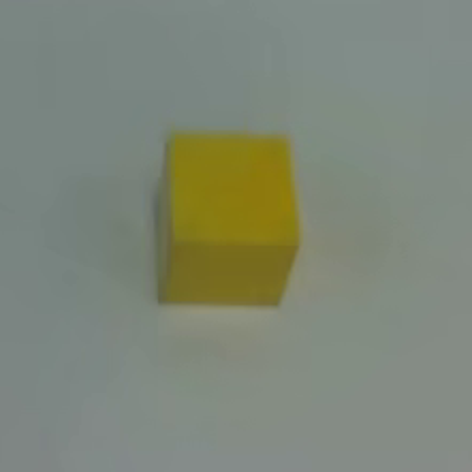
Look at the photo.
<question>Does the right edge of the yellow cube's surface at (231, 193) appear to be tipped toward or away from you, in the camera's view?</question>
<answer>away</answer>
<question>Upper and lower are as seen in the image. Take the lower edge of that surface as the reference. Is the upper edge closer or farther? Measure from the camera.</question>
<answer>farther</answer>
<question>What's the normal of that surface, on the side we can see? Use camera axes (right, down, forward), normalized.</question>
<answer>[0.14, -0.51, -0.85]</answer>
